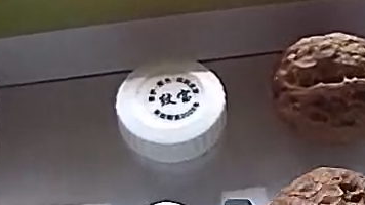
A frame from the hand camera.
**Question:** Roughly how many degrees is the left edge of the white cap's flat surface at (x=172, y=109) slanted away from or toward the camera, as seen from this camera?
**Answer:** away from the camera by 6 deg

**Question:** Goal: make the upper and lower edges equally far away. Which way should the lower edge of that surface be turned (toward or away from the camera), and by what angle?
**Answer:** turn it away from the camera by 35 deg

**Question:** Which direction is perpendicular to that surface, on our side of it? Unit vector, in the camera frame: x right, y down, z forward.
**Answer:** [-0.07, -0.59, -0.81]

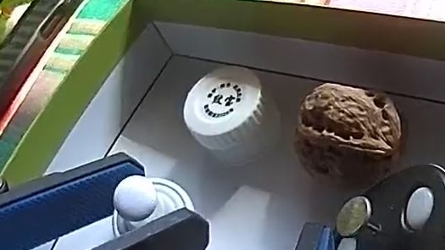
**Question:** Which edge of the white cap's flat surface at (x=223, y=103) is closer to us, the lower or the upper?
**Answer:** the lower edge

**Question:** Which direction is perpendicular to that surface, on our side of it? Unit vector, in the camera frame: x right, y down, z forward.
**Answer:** [-0.41, -0.53, -0.74]

